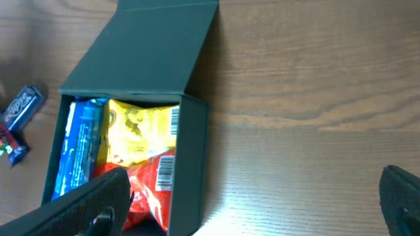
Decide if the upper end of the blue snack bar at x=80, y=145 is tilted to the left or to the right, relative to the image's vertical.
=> Right
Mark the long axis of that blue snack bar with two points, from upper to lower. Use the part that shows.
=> x=89, y=96 and x=70, y=198
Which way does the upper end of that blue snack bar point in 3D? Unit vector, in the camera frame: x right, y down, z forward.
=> x=0.07, y=-0.99, z=0.11
